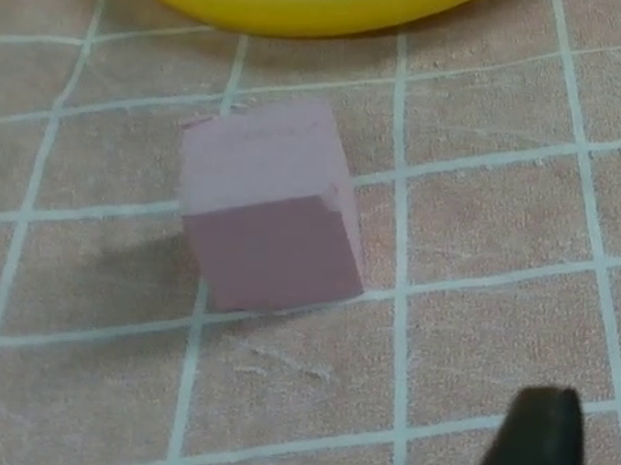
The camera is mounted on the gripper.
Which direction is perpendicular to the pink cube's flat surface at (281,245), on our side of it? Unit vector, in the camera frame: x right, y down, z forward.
x=0.00, y=0.70, z=-0.72
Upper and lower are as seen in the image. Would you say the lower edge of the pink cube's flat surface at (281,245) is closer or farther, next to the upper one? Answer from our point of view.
Farther
